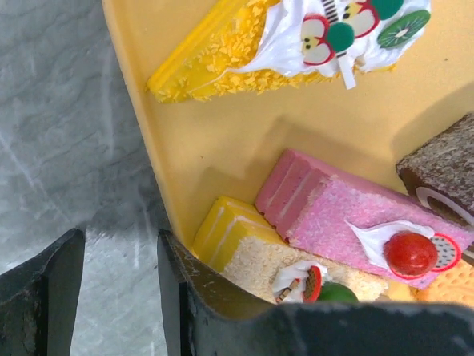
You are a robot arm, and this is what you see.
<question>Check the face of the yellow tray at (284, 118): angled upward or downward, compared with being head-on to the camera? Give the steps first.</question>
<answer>Normal (right, down, forward): x=0.29, y=0.38, z=-0.88
Result: Downward.</answer>
